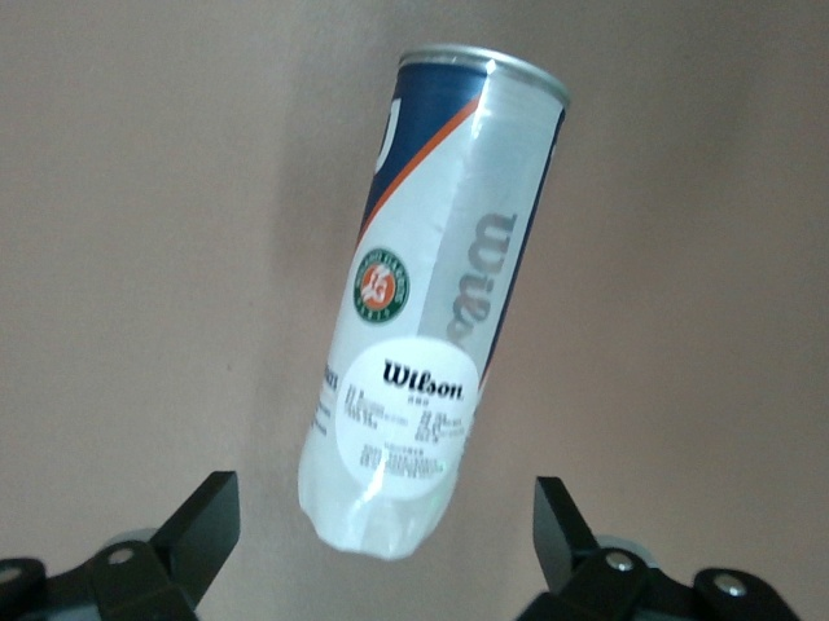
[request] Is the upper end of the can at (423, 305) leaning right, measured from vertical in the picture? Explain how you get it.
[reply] Ends: upper (493, 51); lower (355, 553)
Result: yes
